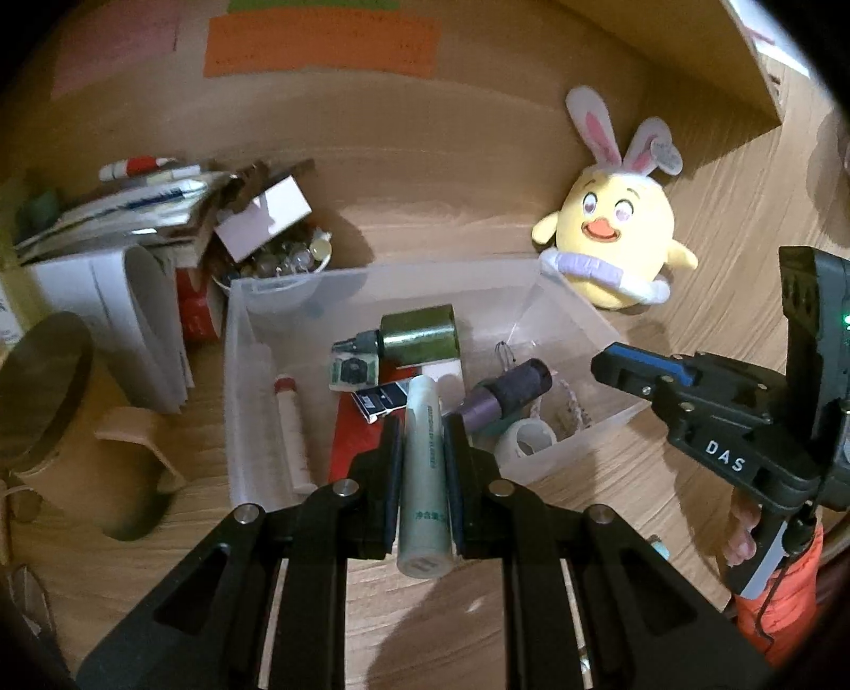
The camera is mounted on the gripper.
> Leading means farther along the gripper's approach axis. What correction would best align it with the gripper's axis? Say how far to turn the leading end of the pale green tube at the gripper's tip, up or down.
turn it down by 11 degrees
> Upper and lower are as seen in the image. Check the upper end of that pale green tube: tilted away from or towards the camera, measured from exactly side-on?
away
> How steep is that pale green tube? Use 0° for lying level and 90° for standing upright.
18 degrees
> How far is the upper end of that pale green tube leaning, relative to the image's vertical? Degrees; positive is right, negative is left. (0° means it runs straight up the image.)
-1
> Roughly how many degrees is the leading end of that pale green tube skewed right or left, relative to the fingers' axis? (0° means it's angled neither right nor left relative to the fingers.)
0 degrees
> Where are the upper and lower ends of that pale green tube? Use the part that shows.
422,375 and 425,578
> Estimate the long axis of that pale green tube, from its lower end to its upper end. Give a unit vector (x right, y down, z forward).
(-0.01, -0.45, 0.89)
